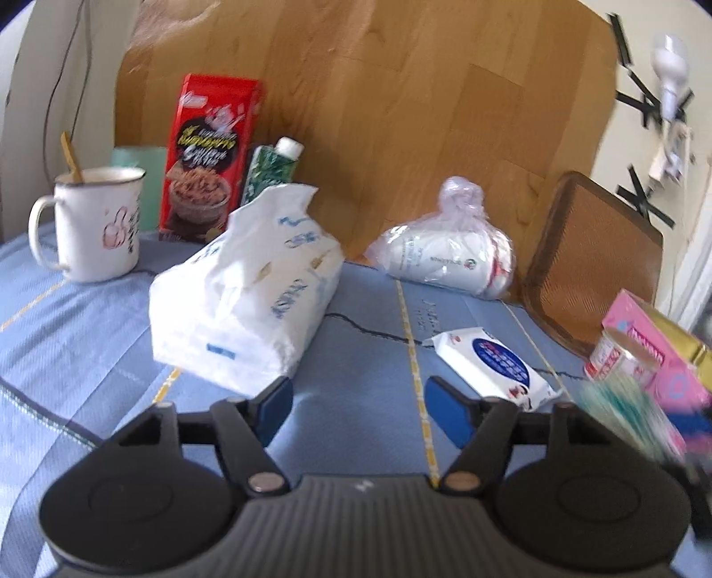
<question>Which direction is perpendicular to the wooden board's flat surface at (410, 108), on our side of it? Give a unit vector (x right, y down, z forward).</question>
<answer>(0.03, 0.46, -0.89)</answer>
